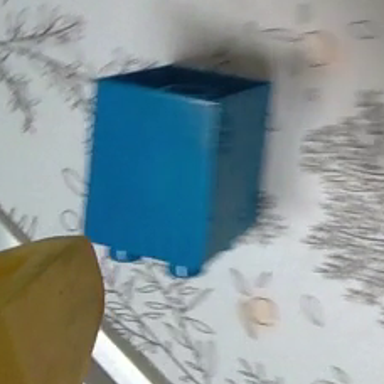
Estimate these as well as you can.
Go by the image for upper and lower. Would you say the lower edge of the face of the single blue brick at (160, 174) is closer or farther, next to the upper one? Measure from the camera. Farther.
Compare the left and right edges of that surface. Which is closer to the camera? The right edge.
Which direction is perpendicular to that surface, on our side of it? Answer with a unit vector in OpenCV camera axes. (-0.45, 0.29, -0.85)
